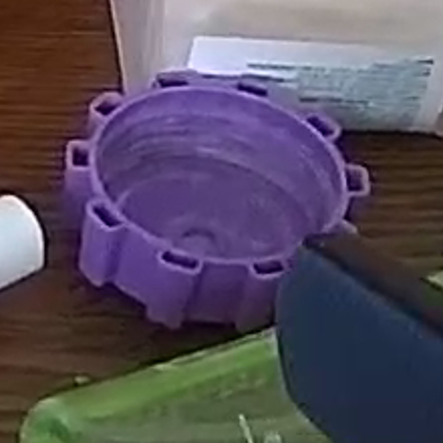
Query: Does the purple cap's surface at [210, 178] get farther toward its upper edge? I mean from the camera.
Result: Yep
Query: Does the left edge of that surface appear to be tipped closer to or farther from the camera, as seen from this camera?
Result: Closer
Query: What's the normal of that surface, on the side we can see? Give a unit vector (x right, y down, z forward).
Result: (0.23, -0.68, -0.70)
